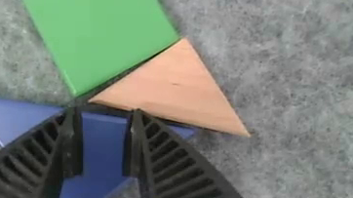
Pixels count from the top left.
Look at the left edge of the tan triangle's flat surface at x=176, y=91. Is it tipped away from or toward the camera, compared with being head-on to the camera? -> Toward the camera
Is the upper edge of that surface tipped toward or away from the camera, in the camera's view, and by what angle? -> Toward the camera by 1°
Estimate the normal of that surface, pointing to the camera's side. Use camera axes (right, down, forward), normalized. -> x=0.17, y=0.04, z=-0.99
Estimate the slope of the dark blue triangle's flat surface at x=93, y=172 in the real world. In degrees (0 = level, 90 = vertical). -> 3°
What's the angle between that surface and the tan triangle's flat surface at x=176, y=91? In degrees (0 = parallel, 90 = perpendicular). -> 3°
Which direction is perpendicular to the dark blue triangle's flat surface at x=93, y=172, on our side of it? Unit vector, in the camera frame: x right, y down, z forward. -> x=0.21, y=0.05, z=-0.98
